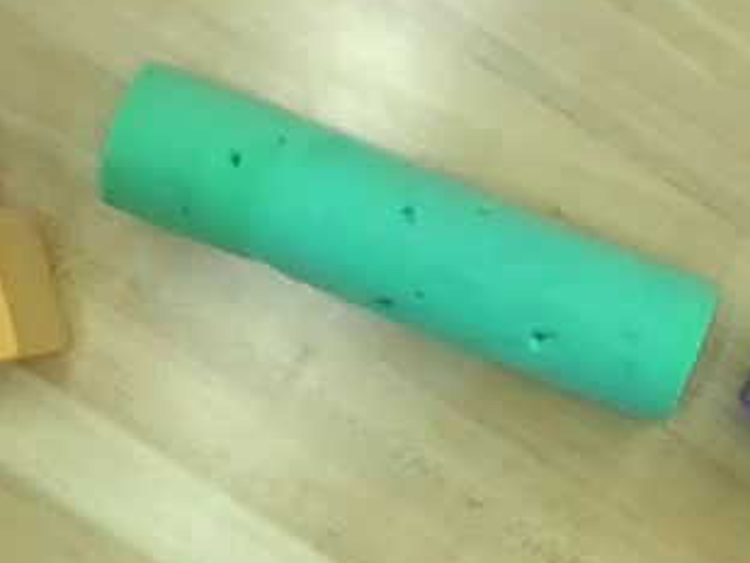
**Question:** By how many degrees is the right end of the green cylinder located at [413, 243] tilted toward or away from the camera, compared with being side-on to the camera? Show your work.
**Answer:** Ends: right [694, 366]; left [117, 112]
Axis, left to right (right, down, forward): [0.90, 0.38, -0.19]
Result: 10 deg toward

